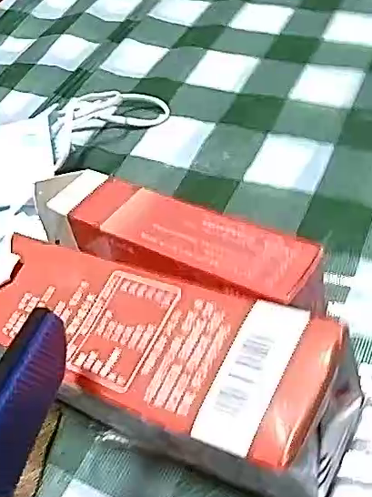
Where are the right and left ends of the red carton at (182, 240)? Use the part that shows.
(331, 285) and (34, 192)
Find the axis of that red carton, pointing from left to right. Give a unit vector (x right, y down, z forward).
(0.81, 0.26, -0.52)
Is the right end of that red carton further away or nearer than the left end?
nearer
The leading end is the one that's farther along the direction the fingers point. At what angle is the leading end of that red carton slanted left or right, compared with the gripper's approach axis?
59° left
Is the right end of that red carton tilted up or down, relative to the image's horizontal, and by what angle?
17° down
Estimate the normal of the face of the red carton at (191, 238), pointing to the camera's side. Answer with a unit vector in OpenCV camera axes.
(-0.21, -0.68, -0.71)
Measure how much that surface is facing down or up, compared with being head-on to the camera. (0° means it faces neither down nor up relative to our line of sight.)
45° up
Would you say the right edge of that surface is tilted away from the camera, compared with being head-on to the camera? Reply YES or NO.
NO
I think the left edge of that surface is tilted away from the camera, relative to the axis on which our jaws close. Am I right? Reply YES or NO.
YES
